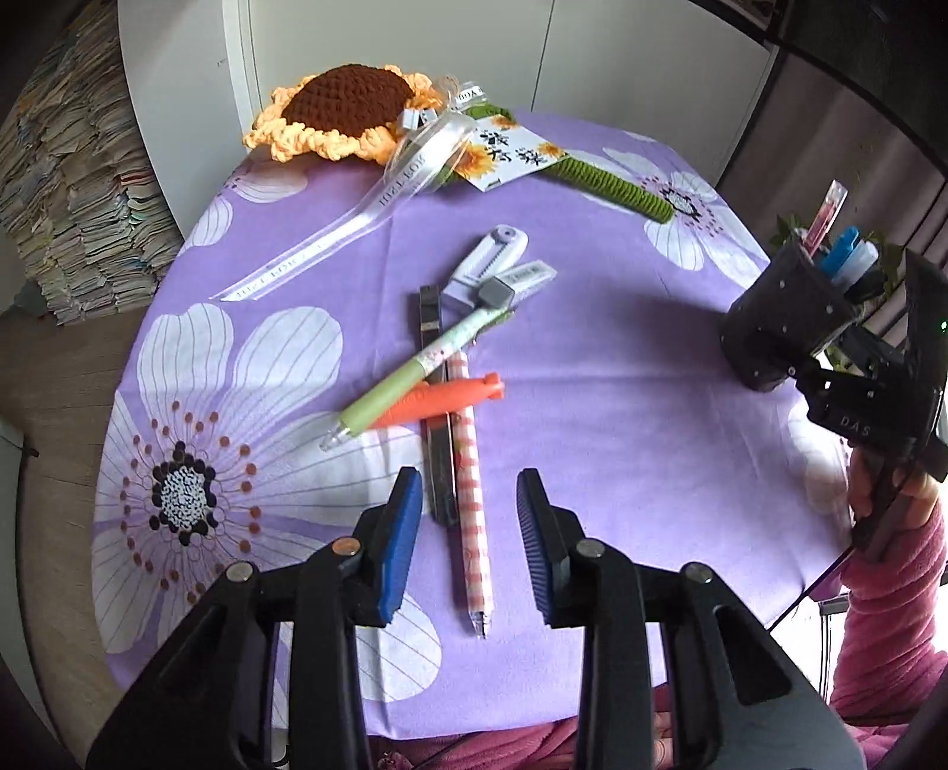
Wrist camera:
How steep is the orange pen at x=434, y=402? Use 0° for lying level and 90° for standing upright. 14°
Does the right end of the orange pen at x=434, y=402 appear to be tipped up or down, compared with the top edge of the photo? Up
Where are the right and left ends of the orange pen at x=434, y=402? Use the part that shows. x=502, y=381 and x=366, y=423
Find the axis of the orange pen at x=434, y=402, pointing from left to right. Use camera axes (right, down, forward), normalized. [0.96, -0.30, -0.01]
